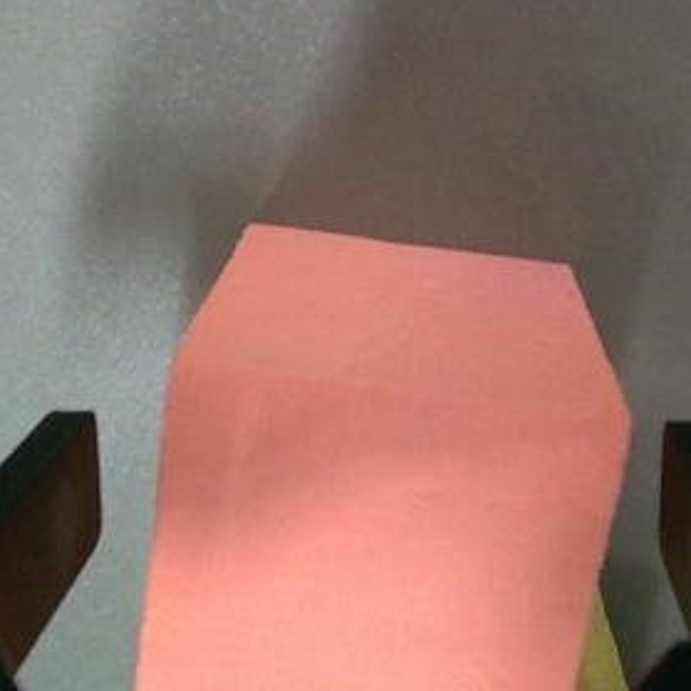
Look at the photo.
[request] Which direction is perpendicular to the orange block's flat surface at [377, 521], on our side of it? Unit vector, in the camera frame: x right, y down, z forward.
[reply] [-0.06, 0.39, -0.92]
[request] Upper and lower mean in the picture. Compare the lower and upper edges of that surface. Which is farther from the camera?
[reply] Lower.
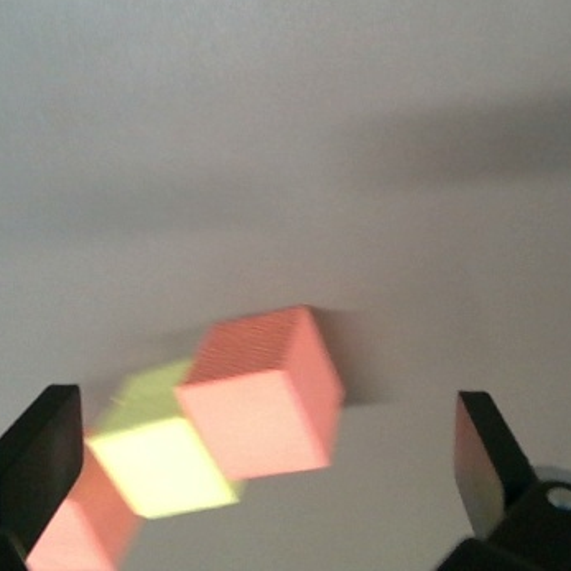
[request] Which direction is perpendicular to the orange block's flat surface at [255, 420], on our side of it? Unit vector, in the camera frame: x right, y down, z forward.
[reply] [-0.18, 0.50, -0.85]
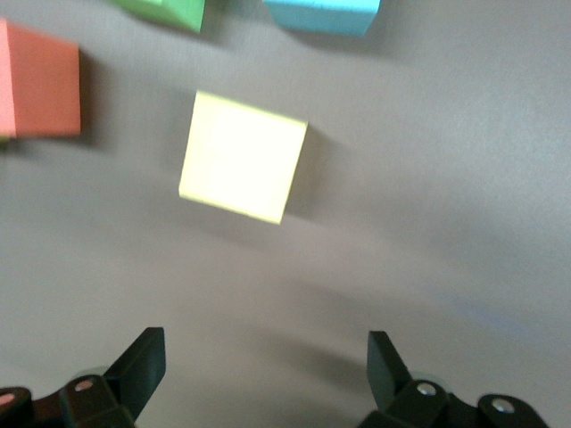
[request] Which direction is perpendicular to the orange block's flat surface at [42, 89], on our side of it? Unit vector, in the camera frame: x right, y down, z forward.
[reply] [0.98, 0.17, -0.08]
